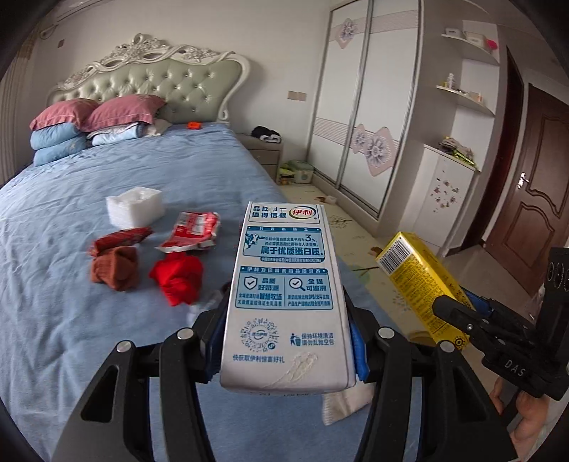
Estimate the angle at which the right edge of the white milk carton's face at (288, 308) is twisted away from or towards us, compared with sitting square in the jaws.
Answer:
3° away
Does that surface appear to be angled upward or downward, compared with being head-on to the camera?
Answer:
Up
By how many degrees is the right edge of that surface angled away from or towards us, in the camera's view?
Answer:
5° away
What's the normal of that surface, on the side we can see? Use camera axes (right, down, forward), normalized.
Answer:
(0.06, -0.73, -0.68)
